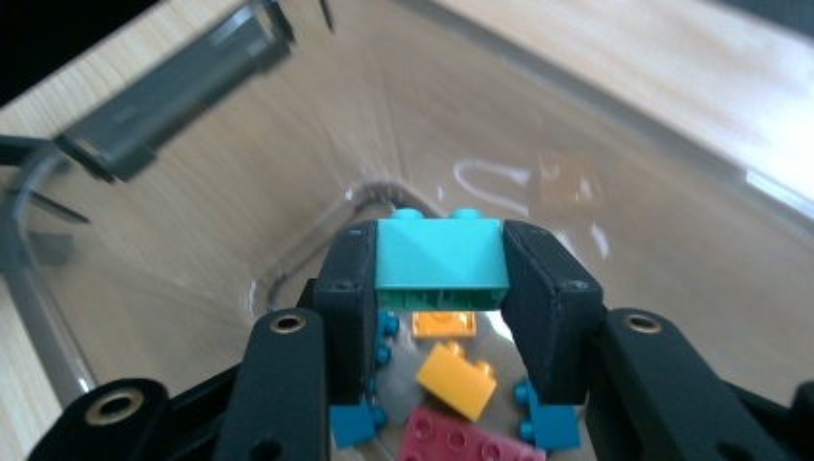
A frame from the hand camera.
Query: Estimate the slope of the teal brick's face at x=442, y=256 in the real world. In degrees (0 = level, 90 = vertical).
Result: 14°.
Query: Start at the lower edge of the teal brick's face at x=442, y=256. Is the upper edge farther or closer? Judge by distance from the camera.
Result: Farther.
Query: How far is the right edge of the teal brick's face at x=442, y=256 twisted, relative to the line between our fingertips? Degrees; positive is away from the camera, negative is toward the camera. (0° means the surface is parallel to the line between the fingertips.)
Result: 2
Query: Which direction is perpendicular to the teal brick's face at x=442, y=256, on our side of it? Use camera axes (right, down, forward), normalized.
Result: (0.05, -0.57, -0.82)
